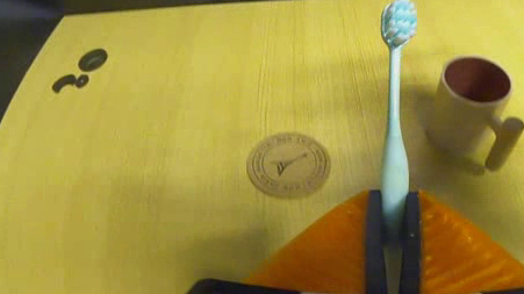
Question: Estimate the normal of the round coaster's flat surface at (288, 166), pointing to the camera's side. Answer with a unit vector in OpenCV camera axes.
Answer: x=-0.19, y=-0.54, z=-0.82

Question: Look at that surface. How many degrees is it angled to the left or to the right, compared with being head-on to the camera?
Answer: to the left by 10°

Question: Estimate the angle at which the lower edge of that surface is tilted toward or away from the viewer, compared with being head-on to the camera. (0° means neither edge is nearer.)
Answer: toward the viewer by 30°

